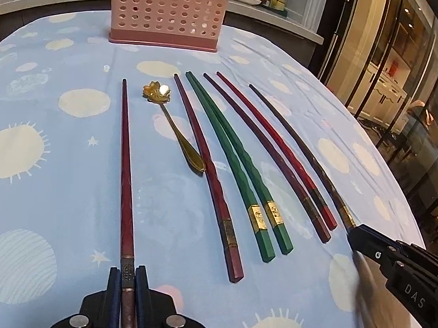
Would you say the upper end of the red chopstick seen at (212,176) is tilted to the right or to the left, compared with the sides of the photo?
Left
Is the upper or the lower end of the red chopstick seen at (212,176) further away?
Upper
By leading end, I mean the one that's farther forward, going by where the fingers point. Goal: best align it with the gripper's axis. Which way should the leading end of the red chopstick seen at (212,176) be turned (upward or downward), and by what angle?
Turn it down by 42 degrees
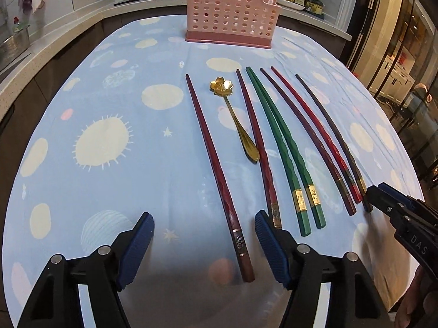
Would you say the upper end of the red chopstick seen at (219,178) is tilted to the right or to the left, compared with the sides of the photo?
Left
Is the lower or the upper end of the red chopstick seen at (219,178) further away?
Upper
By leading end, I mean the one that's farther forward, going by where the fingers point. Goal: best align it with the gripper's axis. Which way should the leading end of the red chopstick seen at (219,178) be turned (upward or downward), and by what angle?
Turn it down by 44 degrees
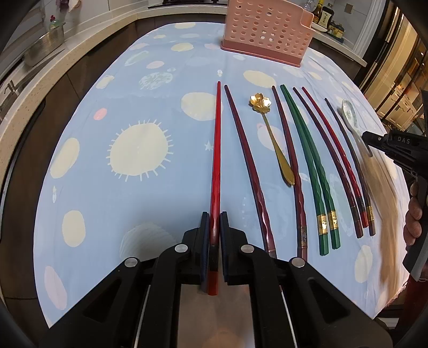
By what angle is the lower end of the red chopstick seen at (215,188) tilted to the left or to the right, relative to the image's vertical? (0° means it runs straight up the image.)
Left by 2 degrees
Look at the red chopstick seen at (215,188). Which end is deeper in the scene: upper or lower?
Upper
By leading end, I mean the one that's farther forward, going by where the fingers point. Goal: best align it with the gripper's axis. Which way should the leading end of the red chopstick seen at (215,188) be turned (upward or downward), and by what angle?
Turn it down by 47 degrees
